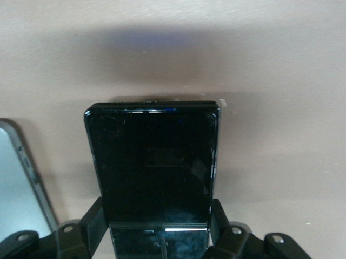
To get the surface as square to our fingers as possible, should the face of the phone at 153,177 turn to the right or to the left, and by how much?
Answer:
turn it right by 2°
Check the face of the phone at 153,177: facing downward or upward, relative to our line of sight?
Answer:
down
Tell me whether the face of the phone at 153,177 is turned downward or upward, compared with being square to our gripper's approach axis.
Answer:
down
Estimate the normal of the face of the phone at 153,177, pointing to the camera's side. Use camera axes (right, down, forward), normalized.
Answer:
x=-0.03, y=0.40, z=-0.91
